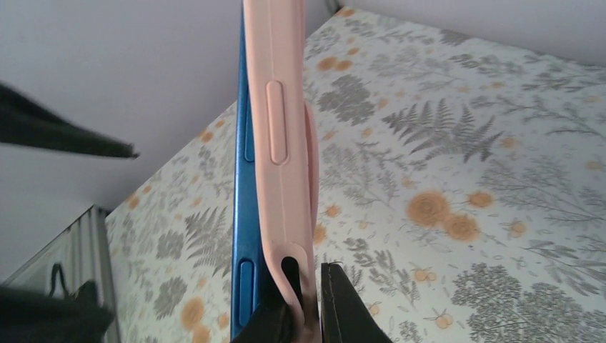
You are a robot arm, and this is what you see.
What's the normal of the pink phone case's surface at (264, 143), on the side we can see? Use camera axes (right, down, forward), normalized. [0.12, 0.08, -0.99]
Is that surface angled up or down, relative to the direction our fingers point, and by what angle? 20° up
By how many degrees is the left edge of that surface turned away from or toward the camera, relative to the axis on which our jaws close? 9° toward
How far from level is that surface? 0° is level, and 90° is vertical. 52°
